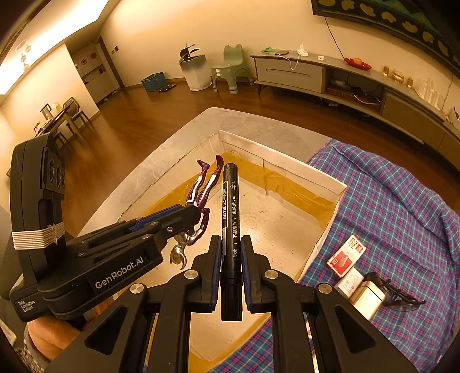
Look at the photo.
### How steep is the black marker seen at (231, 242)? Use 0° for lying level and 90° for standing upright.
1°

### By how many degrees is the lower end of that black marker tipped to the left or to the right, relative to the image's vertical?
1° to the right

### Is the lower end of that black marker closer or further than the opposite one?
Closer

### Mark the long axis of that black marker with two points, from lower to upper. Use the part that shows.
(232, 321) and (230, 163)

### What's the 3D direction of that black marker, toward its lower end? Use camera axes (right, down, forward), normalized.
(0.01, 0.77, -0.64)

